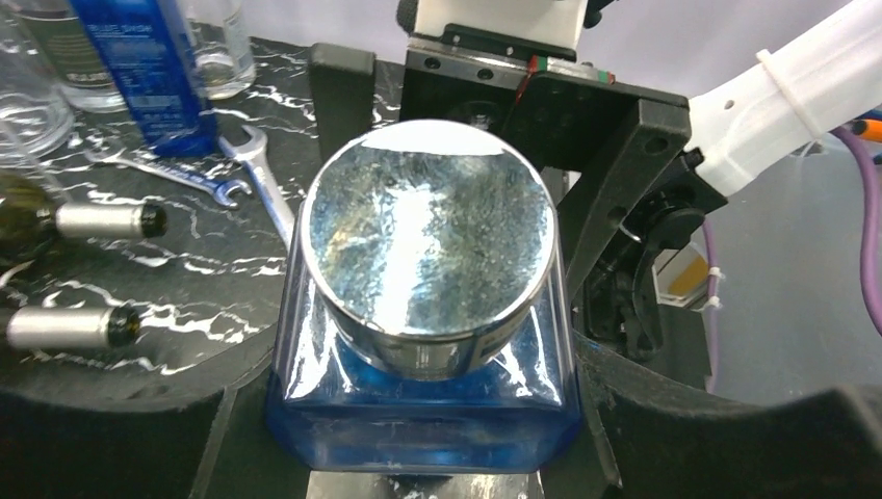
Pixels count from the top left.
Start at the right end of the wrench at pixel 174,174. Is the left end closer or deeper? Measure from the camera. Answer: Deeper.
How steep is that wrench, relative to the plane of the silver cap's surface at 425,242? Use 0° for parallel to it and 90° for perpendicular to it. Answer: 4°.
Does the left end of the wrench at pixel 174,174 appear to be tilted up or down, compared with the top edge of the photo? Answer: Up.
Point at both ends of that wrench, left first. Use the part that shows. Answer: 86,145 and 249,199
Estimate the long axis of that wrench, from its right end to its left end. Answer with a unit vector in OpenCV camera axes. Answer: (-0.95, -0.31, 0.08)
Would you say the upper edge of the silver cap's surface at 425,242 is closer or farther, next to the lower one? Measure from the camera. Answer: Farther.
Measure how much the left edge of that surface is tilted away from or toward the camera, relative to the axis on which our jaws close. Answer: 0°.
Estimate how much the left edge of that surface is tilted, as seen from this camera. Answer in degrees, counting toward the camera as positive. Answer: 0
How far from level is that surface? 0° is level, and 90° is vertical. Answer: 7°.
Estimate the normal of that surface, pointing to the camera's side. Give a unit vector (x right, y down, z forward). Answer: (0.03, -0.51, -0.86)
